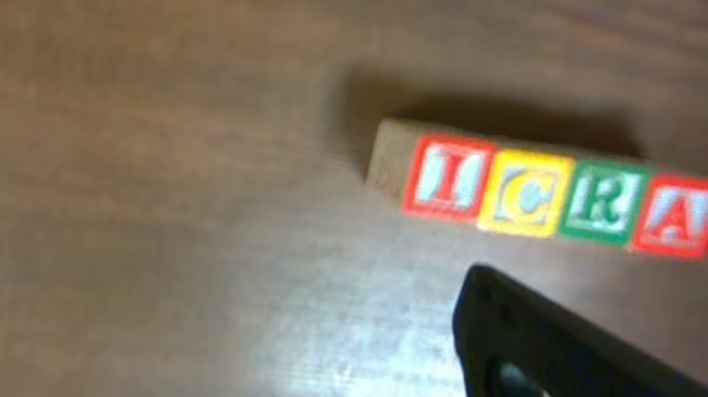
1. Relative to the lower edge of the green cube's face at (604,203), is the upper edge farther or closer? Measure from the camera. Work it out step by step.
Normal (right, down, forward): (0.39, 0.29, -0.87)
Result: Closer
